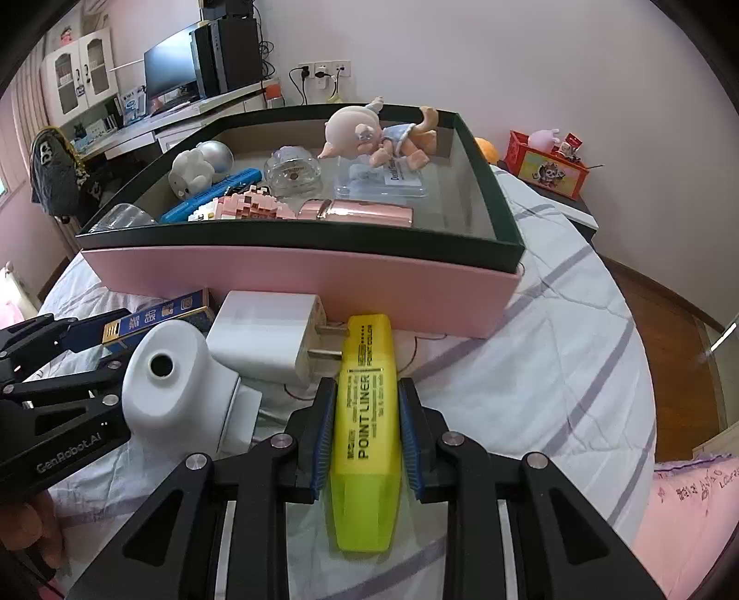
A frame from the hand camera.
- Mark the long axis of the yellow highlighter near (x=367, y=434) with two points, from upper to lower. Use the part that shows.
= (x=368, y=314) and (x=365, y=552)
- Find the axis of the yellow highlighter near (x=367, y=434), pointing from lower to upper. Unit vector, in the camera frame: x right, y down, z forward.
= [0.00, -0.78, 0.63]
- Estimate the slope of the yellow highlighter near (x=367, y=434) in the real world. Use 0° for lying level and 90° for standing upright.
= 0°.
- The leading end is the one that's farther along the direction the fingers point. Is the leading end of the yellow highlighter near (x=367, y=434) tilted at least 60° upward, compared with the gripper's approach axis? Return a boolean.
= False
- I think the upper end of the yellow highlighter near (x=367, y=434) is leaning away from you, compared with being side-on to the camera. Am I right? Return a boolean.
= True
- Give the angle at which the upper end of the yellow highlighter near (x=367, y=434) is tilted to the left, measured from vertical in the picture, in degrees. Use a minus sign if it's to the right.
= -1
